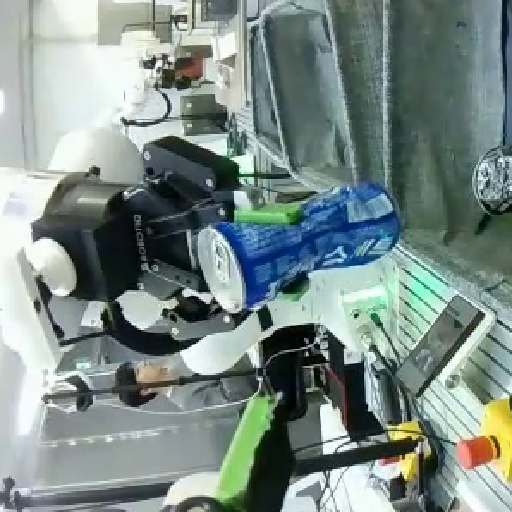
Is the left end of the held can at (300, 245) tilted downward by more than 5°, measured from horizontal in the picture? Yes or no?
yes
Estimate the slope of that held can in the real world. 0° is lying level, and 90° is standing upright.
66°
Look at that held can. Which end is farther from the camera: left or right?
right
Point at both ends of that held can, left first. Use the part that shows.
(205, 284) and (394, 207)
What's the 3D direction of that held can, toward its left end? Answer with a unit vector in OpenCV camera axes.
[-0.82, 0.33, -0.46]
